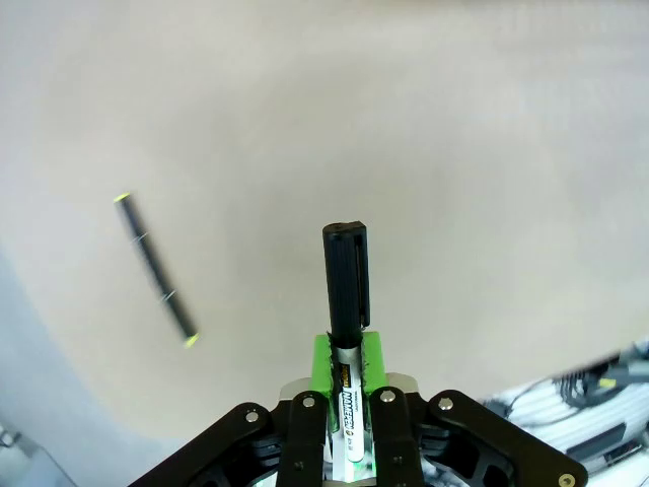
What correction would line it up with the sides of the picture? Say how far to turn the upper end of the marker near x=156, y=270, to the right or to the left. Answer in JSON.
{"turn": "right", "degrees": 26}

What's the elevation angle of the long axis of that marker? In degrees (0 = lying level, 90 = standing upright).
0 degrees.

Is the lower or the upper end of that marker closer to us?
Upper.

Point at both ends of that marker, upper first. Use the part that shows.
x=122, y=194 and x=196, y=344

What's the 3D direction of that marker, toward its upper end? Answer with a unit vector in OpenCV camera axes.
(-0.28, -0.88, -0.38)

